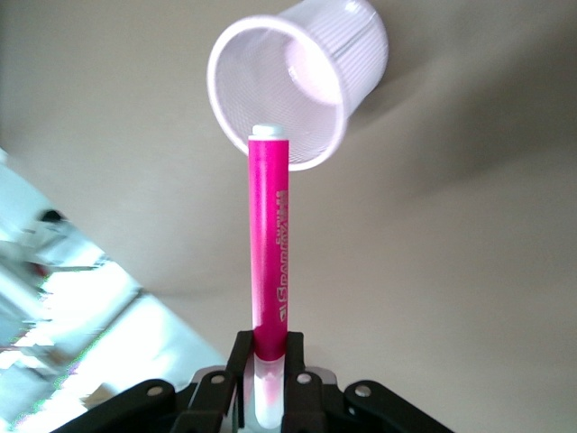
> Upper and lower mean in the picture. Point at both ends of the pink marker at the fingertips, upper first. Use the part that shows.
(268,124) and (269,428)
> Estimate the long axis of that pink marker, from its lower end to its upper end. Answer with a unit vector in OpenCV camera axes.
(0.02, -0.95, -0.32)
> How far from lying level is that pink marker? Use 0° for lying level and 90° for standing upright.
22 deg.
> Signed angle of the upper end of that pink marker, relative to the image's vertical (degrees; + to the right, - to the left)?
0
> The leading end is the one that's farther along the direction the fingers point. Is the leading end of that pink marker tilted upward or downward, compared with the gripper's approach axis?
Downward.
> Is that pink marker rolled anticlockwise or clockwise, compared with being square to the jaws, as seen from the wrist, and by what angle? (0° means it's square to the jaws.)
Clockwise by 2 deg.
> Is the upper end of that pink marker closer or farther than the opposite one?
Closer.
